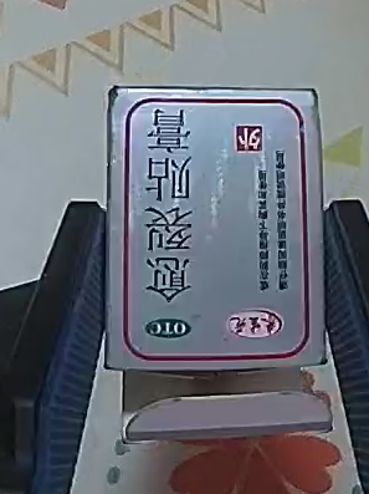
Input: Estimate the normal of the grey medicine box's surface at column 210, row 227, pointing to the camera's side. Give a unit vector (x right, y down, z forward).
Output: (0.11, -0.21, -0.97)
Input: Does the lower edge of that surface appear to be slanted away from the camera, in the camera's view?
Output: nope
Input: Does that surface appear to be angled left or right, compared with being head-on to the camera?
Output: right
